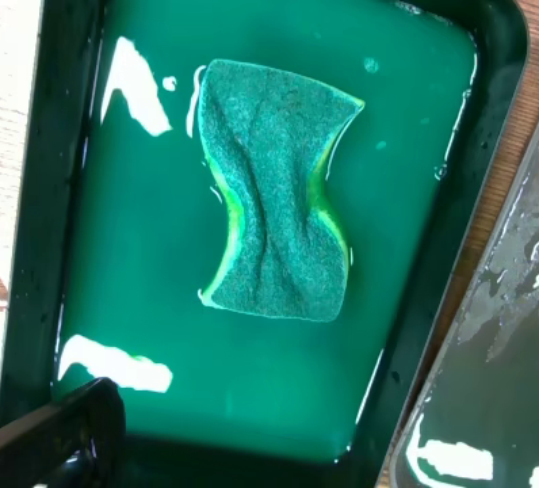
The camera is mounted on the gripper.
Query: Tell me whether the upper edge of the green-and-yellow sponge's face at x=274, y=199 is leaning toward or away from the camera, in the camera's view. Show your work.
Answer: Normal (right, down, forward): (-0.05, 0.26, -0.97)
Result: toward
